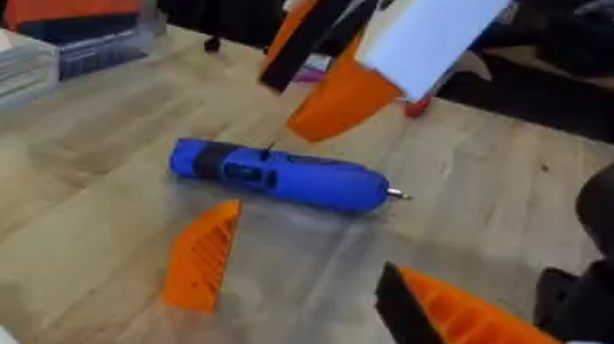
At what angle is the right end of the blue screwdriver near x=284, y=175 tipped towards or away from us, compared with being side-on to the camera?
0°
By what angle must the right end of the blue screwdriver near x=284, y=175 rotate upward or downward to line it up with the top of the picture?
turn it 11° upward
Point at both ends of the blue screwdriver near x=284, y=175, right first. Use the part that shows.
x=410, y=200 and x=171, y=152
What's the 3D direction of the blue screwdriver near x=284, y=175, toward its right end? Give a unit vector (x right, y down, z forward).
[0.97, 0.22, 0.04]
